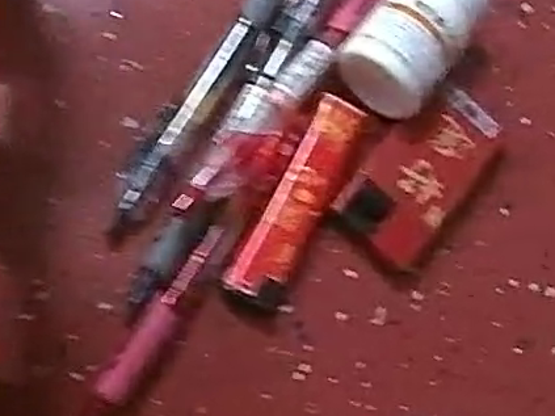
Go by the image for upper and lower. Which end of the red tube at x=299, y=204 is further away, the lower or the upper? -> upper
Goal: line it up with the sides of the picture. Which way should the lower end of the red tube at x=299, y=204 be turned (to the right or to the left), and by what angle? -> turn it 28 degrees right
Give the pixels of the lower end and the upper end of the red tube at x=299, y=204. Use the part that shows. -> x=244, y=303 and x=351, y=103
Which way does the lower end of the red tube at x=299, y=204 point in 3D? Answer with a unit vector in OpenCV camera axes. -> (-0.47, 0.84, -0.27)
